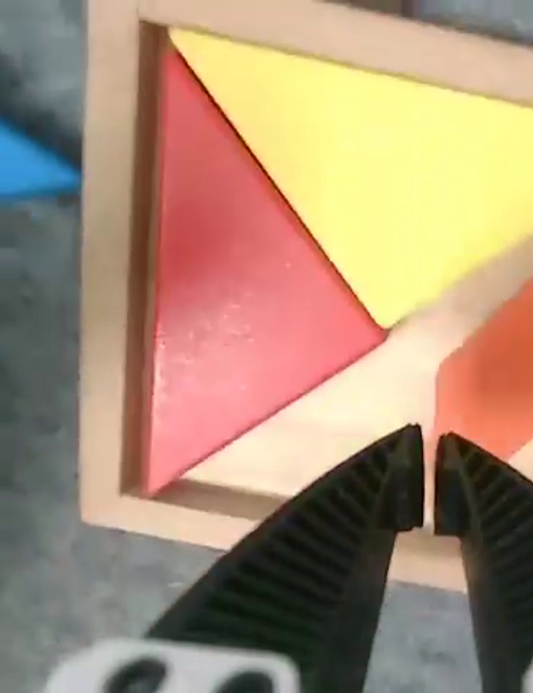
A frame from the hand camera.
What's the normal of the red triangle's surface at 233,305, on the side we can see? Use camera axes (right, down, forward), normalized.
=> x=-0.36, y=0.30, z=-0.88
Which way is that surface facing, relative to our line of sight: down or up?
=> Down.
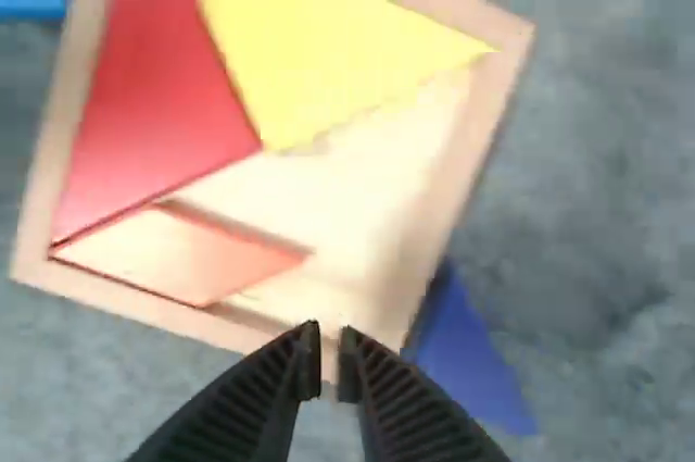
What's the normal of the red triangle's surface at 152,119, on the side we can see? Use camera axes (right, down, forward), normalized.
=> x=0.01, y=0.16, z=-0.99
